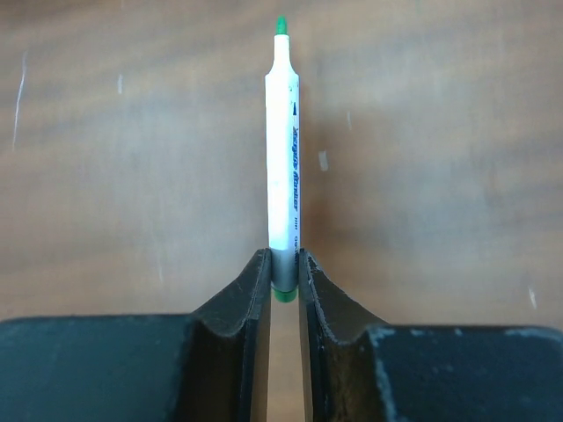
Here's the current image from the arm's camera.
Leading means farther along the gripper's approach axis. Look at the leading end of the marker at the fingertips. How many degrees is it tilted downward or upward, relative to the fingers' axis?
Up by 50°
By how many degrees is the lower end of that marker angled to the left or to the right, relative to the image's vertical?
Right by 1°
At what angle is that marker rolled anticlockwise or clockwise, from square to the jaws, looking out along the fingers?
Anticlockwise by 1°
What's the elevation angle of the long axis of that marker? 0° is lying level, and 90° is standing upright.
4°
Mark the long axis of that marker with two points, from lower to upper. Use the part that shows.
(x=286, y=301) and (x=280, y=16)
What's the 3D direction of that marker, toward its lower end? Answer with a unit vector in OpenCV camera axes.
[0.02, 0.99, 0.16]
